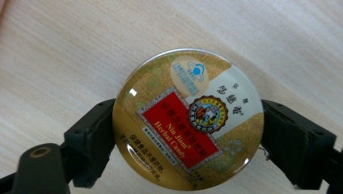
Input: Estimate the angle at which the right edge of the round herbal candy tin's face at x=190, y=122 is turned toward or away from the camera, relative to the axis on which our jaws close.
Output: toward by 2 degrees
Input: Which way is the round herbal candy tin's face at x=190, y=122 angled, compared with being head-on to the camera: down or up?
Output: down
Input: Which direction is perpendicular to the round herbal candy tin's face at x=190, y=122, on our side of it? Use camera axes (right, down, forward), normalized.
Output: x=-0.04, y=0.23, z=-0.97
